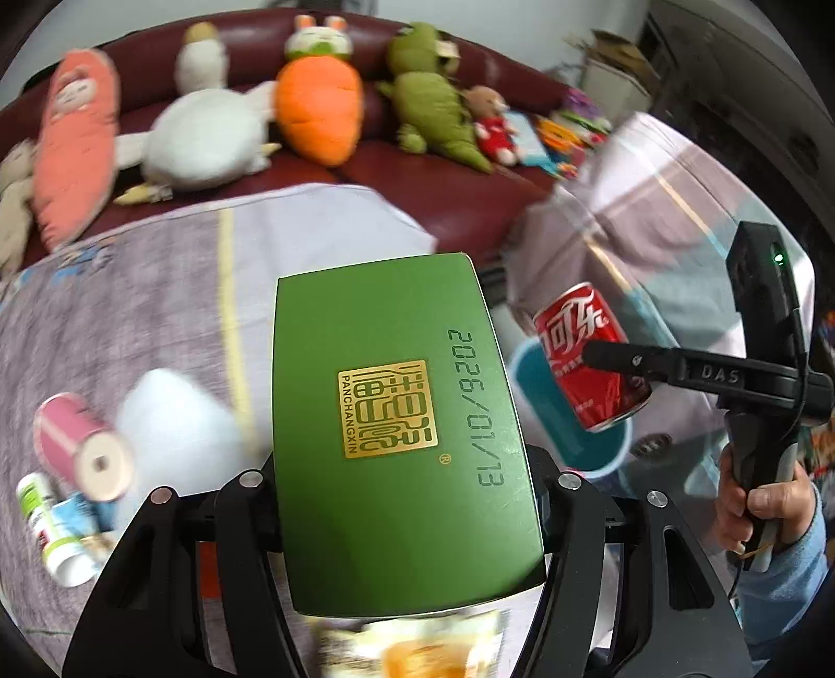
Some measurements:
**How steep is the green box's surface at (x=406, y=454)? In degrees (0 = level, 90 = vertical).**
15 degrees

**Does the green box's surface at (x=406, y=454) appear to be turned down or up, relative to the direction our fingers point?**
up

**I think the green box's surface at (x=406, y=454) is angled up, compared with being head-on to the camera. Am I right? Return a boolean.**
true

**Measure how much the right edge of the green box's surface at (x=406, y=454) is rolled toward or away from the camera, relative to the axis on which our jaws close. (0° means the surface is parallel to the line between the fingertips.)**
toward by 1 degree

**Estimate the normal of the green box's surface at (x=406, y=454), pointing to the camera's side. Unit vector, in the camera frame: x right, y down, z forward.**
x=0.03, y=-0.50, z=-0.87

